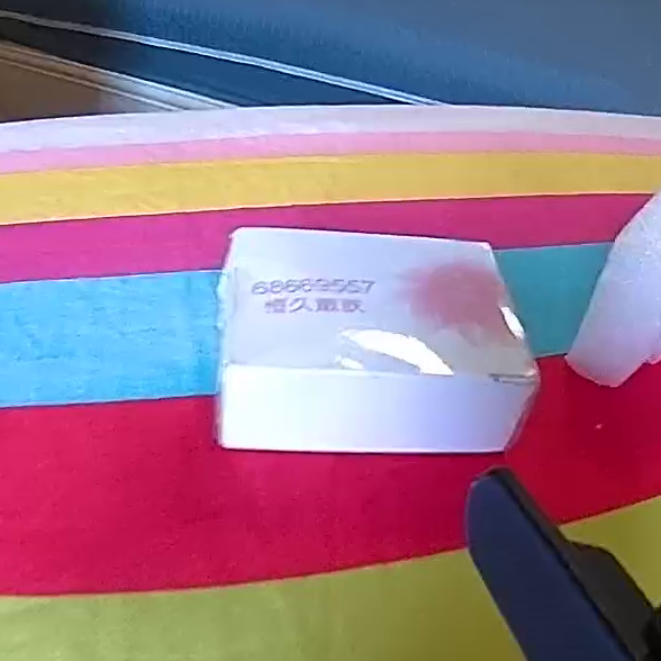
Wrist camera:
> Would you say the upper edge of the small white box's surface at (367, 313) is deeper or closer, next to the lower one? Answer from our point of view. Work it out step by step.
Normal (right, down, forward): x=0.12, y=-0.72, z=-0.69
Result: deeper
